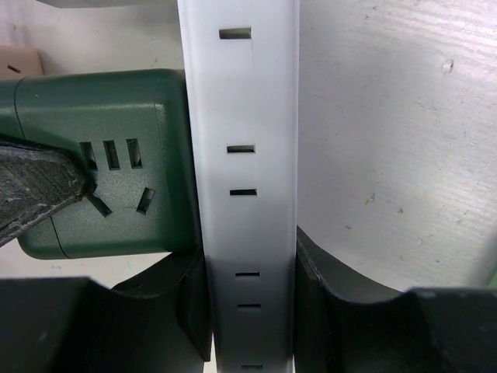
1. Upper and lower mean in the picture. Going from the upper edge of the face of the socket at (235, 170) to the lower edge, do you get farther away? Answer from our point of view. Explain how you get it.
Normal (right, down, forward): x=-0.02, y=0.29, z=-0.96
Result: Yes.
